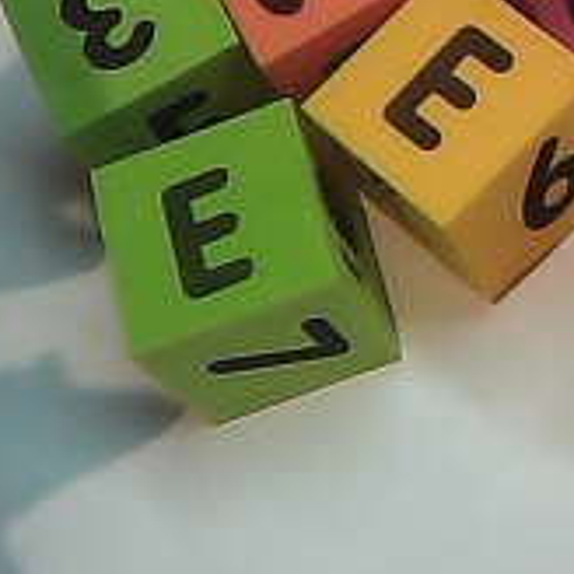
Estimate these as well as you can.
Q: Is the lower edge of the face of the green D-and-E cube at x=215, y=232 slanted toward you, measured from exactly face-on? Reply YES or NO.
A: YES
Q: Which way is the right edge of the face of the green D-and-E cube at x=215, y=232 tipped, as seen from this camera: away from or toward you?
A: toward me
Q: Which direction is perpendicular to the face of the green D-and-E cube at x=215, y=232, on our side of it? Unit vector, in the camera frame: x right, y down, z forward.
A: x=-0.36, y=-0.38, z=-0.85
